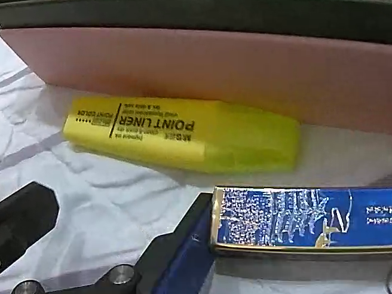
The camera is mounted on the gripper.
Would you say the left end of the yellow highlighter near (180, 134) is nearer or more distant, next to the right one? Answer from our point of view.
more distant
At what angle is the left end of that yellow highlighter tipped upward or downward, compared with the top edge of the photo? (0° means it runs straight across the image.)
7 degrees up
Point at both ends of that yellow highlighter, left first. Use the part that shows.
(64, 118) and (298, 147)
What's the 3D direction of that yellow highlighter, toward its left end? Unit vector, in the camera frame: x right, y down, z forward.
(-0.89, -0.11, 0.45)
